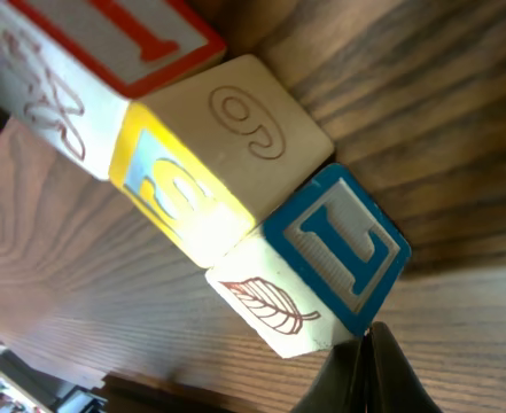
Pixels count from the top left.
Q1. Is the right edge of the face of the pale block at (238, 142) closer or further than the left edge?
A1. further

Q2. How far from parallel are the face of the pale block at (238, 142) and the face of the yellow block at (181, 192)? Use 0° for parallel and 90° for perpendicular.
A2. 85 degrees

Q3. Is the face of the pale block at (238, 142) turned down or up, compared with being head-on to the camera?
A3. up

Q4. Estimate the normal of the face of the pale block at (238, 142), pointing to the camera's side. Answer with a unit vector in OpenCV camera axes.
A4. (0.39, -0.35, -0.85)

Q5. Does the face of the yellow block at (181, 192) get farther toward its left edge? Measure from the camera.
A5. yes

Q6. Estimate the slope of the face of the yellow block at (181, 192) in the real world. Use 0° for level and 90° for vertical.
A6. 2 degrees

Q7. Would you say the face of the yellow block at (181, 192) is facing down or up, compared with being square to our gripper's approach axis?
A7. down

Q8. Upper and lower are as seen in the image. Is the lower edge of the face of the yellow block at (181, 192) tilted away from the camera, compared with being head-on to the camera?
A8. yes

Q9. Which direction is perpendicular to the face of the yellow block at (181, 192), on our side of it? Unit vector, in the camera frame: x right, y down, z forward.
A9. (-0.58, 0.56, -0.60)

